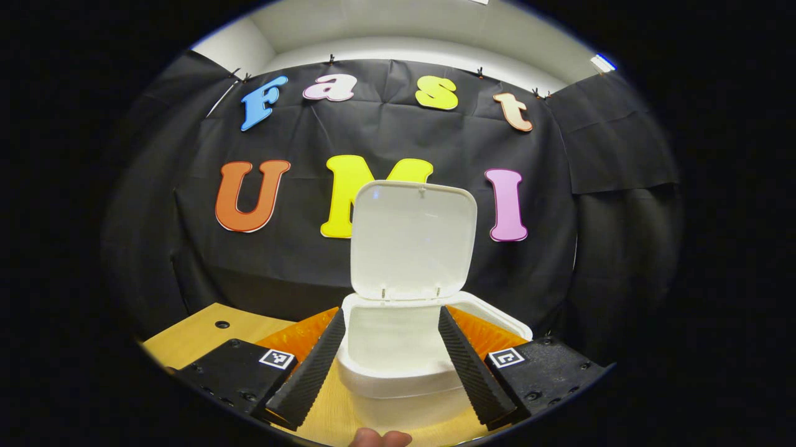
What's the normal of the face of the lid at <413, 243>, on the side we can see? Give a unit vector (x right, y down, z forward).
(0.13, 0.07, -0.99)
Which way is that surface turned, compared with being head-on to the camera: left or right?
right
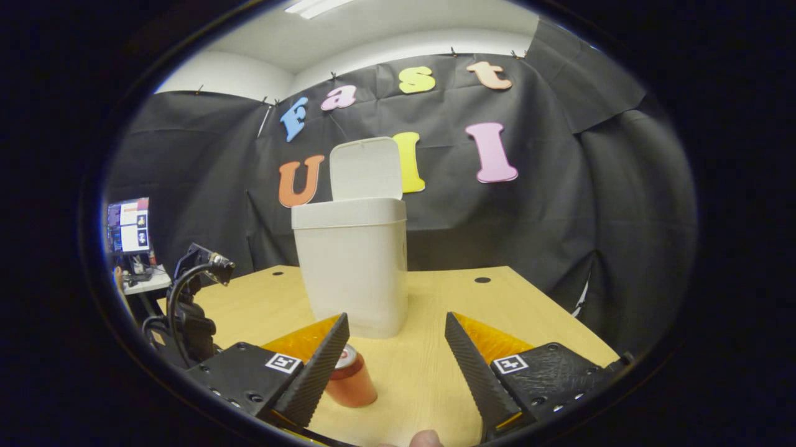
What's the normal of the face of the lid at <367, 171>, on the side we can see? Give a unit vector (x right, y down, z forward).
(-0.21, 0.14, -0.97)
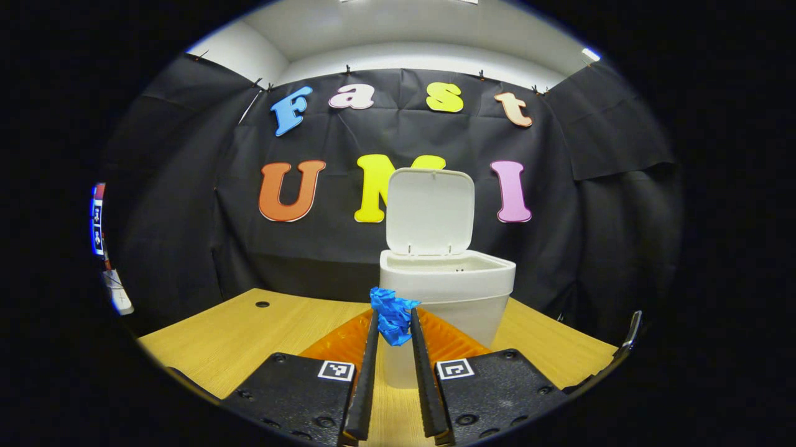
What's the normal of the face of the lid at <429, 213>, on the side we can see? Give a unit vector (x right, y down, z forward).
(0.02, 0.07, -1.00)
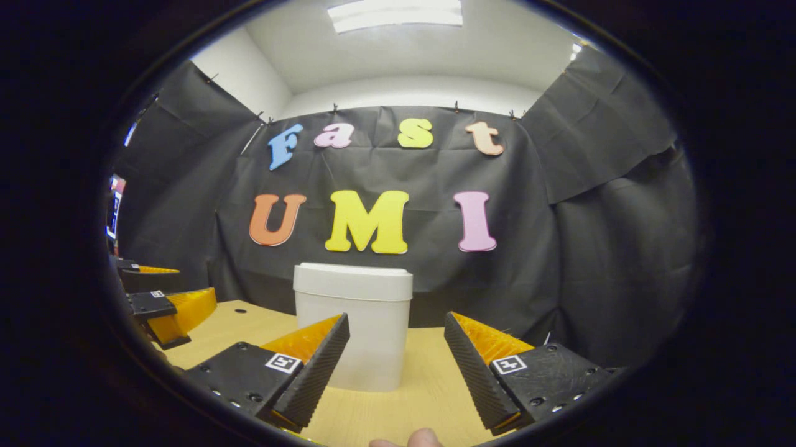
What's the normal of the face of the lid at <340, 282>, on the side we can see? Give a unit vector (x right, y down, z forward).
(0.09, -0.22, -0.97)
